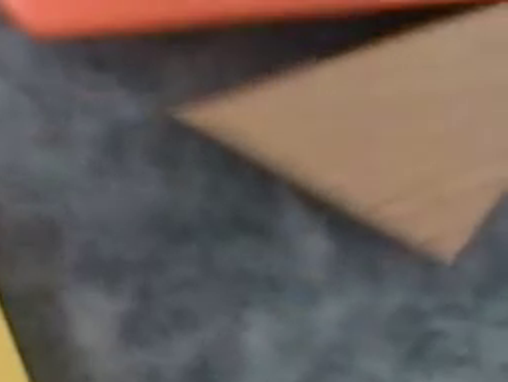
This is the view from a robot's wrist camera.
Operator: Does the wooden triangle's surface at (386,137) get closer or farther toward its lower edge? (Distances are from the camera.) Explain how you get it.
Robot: Normal (right, down, forward): (0.30, 0.21, -0.93)
Result: Farther
